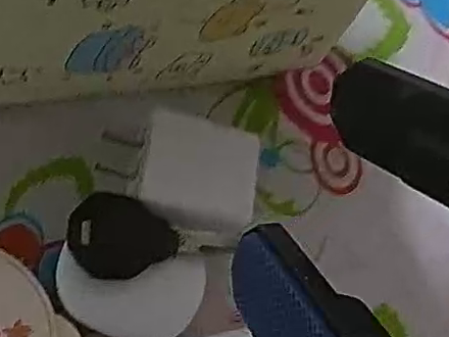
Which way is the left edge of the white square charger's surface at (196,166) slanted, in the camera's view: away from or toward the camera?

toward

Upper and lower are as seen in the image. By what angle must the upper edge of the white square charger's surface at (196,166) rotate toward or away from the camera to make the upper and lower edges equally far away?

turn it toward the camera by 19 deg

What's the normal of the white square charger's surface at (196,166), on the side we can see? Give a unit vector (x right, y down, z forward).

(0.42, -0.30, -0.86)

